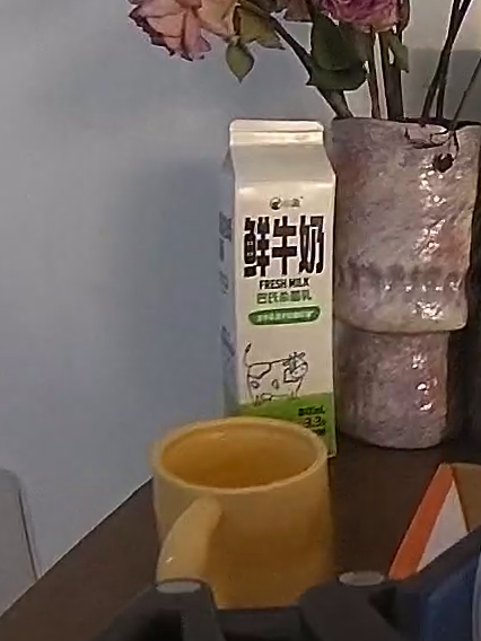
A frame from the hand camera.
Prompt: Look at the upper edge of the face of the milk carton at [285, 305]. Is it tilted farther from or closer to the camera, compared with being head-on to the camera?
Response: Closer to the camera.

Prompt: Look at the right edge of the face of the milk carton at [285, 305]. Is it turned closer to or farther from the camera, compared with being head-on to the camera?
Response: Farther from the camera.

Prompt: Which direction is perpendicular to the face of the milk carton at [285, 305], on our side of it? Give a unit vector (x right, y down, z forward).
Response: (0.19, 0.22, -0.96)

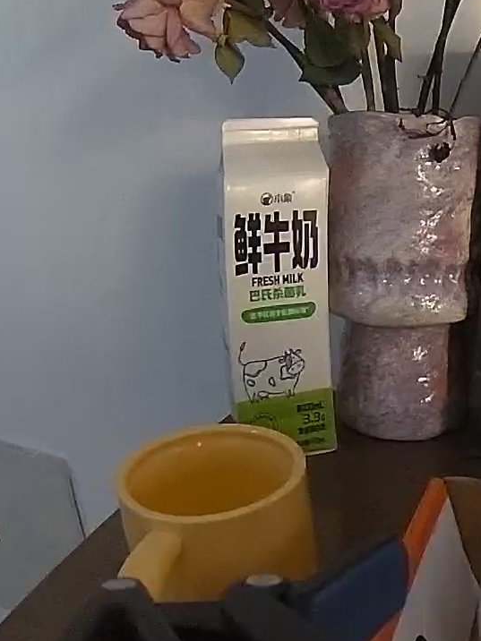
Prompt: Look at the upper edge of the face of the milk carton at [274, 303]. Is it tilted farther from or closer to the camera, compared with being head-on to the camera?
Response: Closer to the camera.

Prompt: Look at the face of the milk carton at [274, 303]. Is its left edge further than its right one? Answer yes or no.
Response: No.

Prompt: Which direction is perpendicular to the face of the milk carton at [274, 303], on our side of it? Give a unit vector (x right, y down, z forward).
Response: (0.11, 0.23, -0.97)

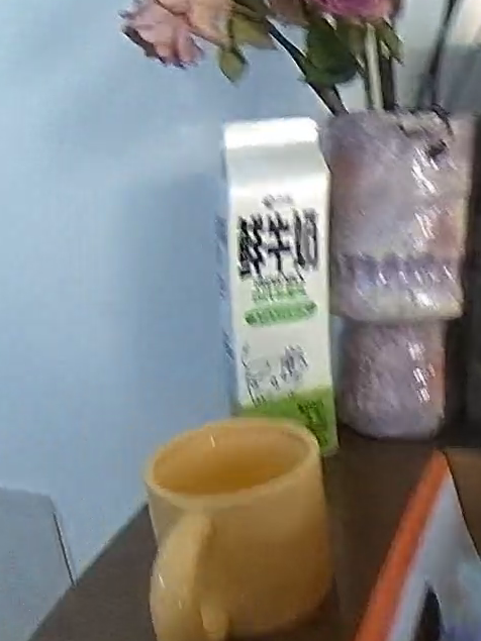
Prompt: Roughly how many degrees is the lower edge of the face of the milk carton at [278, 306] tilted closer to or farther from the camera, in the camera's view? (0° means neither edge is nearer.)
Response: 11° farther from the camera.

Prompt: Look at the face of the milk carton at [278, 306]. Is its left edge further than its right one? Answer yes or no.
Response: No.

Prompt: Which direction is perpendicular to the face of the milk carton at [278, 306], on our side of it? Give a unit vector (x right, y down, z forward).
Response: (0.18, 0.20, -0.96)

